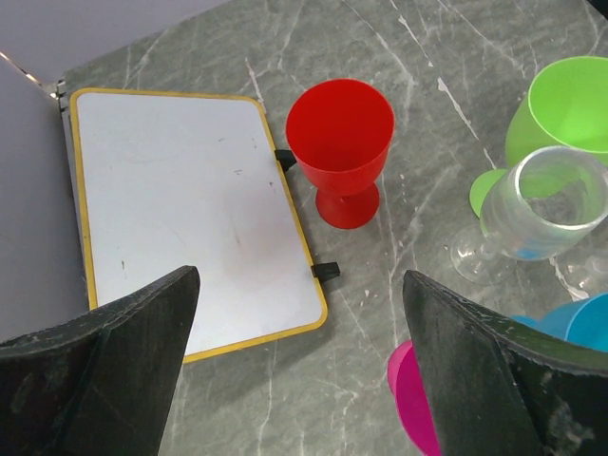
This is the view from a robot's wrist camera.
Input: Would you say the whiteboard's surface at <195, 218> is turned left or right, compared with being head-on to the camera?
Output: Right
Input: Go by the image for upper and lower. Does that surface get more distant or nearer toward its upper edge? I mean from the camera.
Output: More distant
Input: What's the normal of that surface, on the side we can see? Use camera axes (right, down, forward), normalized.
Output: (0.38, -0.44, -0.81)
